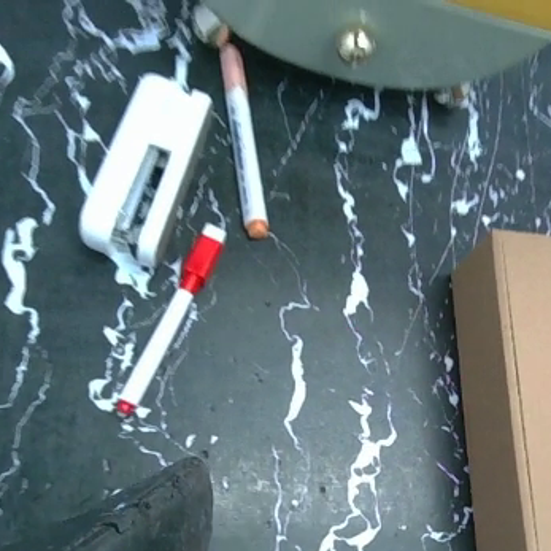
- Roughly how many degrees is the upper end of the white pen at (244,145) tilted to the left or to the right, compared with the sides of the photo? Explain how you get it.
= Ends: upper (229,43); lower (258,238)
Result: to the left by 8 degrees
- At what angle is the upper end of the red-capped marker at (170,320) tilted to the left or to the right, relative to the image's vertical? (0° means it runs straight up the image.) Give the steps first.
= Ends: upper (219,228); lower (121,415)
Result: to the right by 28 degrees
